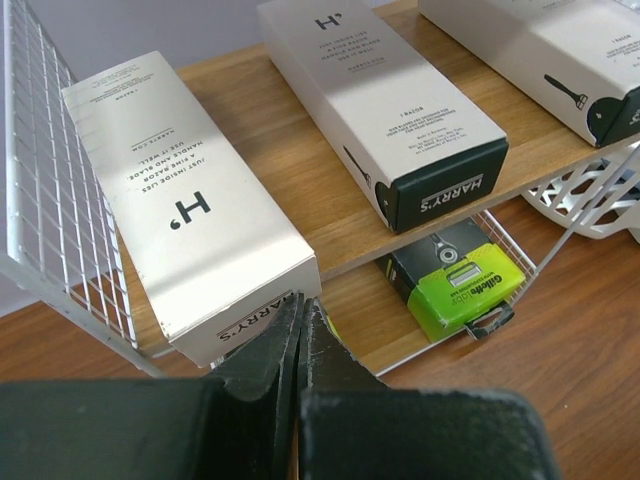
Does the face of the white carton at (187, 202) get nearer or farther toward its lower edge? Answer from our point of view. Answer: nearer
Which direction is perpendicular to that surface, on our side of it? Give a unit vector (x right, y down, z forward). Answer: (-0.08, -0.55, -0.83)
